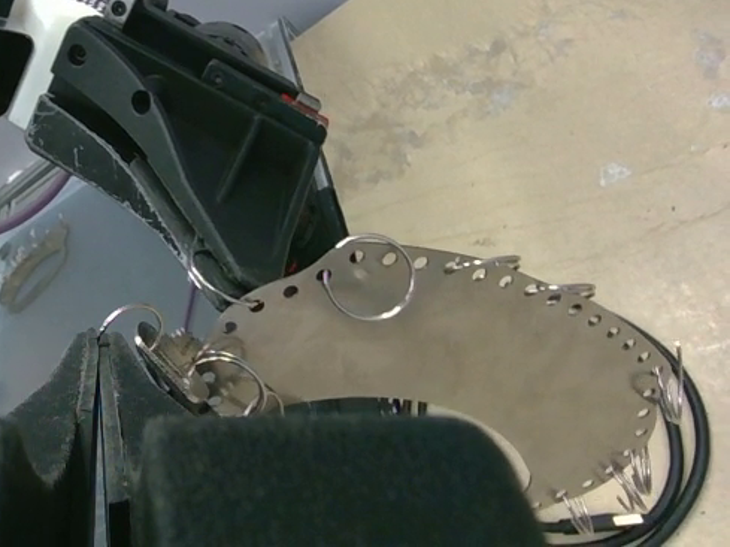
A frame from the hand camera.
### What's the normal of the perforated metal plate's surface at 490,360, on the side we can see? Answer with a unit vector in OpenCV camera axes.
(0.42, 0.48, -0.77)

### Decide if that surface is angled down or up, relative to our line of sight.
down

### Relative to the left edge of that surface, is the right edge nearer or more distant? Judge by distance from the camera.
more distant

